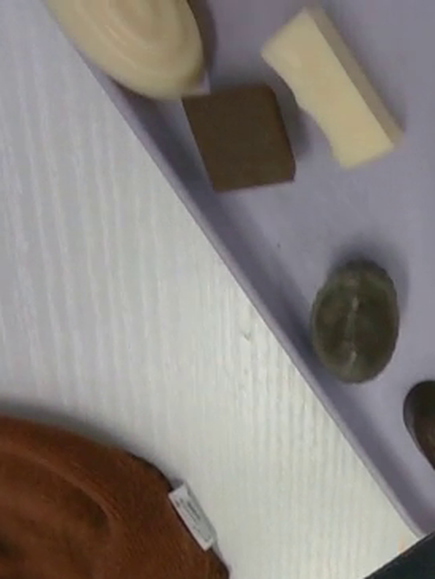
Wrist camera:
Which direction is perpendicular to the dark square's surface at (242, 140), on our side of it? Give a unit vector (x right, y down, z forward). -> x=-0.26, y=0.23, z=-0.94
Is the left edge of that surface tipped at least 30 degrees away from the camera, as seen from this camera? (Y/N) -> N
